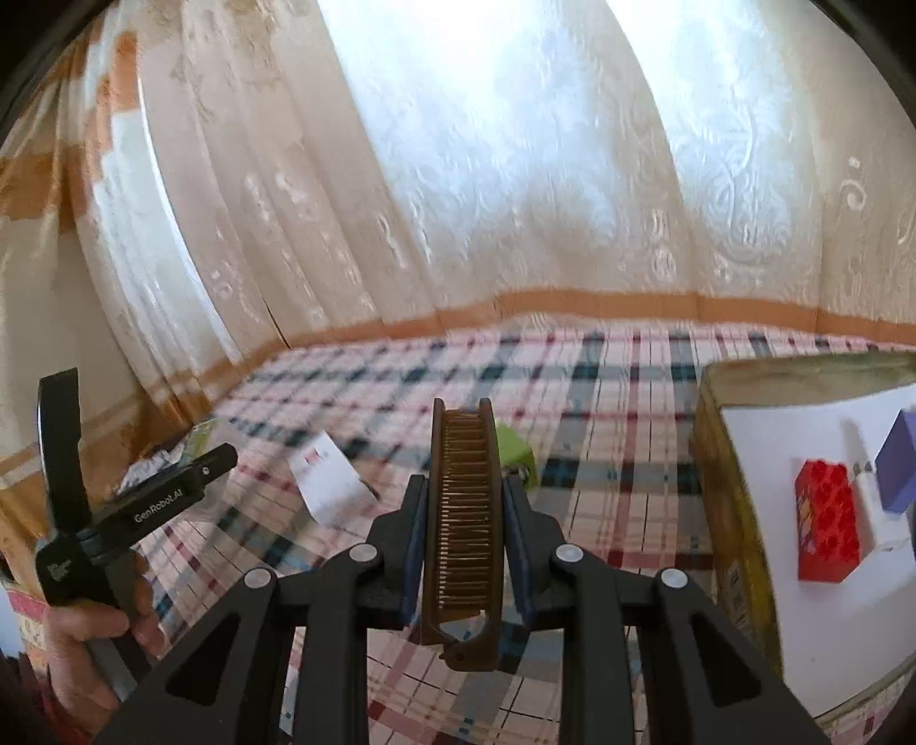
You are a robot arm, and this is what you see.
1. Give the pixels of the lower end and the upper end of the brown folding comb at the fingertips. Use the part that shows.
column 455, row 670 and column 468, row 398
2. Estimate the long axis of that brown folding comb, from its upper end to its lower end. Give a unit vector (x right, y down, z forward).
(-0.05, 0.72, -0.69)
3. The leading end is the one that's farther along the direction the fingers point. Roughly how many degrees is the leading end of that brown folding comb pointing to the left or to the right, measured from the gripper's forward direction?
3 degrees to the right
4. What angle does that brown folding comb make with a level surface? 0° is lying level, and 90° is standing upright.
14 degrees
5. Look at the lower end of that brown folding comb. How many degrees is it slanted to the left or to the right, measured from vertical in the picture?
3 degrees to the left
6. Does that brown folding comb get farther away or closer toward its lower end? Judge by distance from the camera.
Closer
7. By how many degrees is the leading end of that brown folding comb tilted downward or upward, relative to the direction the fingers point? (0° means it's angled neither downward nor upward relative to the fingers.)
35 degrees upward
